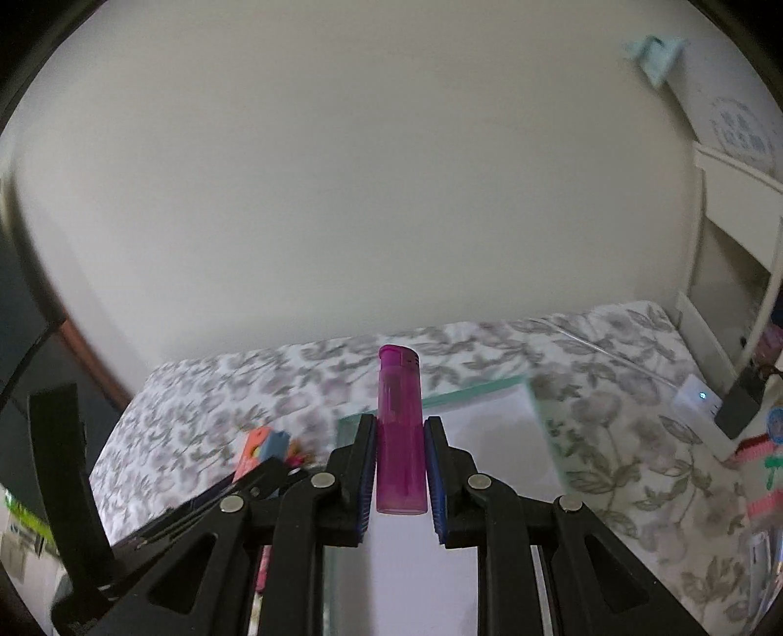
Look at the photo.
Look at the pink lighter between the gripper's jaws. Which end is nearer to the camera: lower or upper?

lower

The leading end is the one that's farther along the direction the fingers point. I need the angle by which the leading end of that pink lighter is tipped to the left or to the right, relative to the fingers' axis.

0 degrees

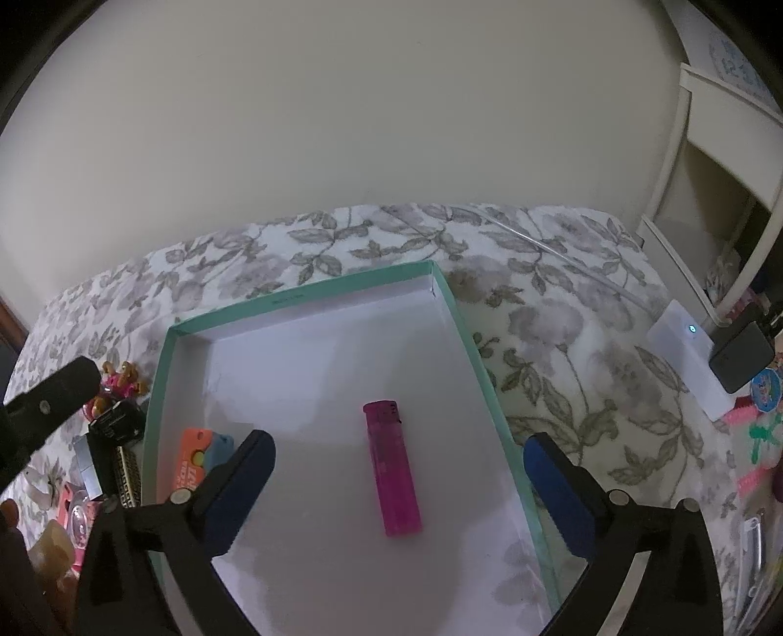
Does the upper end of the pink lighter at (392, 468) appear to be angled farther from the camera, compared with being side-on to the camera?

yes

